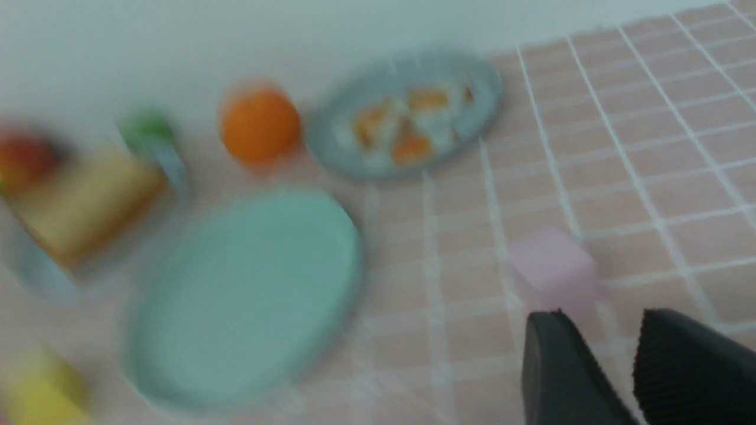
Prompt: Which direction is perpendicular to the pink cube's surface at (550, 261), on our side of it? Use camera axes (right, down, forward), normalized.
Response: x=-0.38, y=-0.71, z=-0.58

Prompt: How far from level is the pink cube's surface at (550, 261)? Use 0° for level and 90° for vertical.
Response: 2 degrees

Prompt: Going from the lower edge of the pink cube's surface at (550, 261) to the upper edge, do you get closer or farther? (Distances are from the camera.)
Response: Farther

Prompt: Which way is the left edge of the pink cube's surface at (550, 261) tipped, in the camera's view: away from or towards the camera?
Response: Away from the camera

